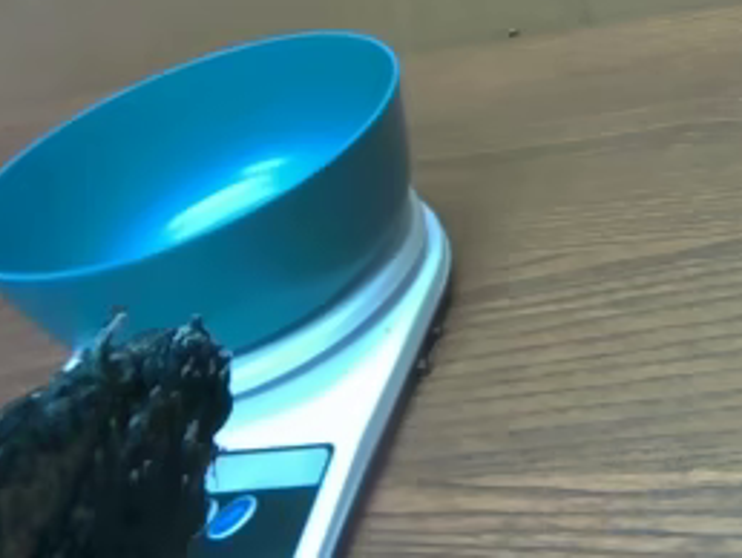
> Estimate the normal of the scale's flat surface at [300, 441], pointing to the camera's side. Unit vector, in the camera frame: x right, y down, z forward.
(-0.35, -0.71, -0.61)
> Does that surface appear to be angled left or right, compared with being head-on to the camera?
left
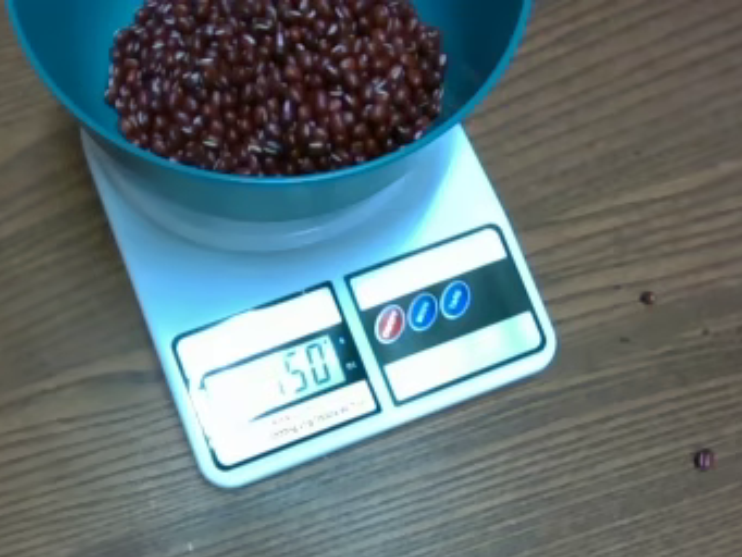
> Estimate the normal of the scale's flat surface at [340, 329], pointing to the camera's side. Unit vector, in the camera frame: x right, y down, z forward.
(0.18, -0.28, -0.94)
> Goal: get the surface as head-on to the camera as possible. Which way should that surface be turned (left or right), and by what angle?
turn it left by 8 degrees
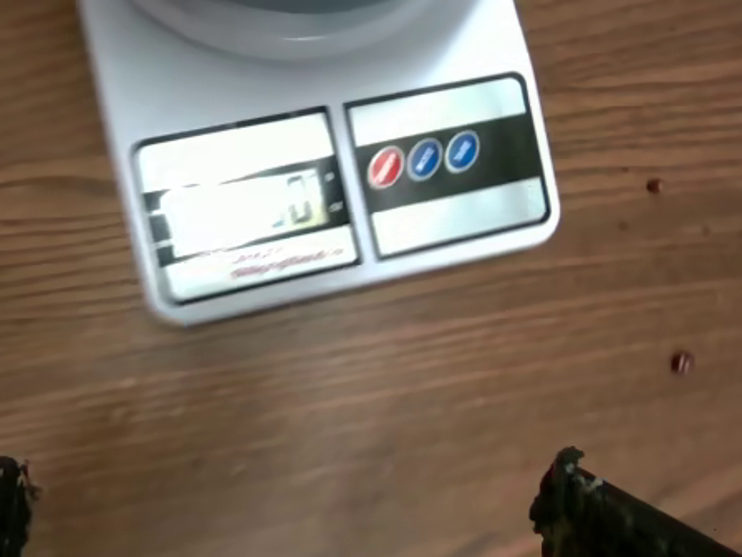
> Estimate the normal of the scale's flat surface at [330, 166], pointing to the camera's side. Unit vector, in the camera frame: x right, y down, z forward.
(0.26, -0.04, -0.96)
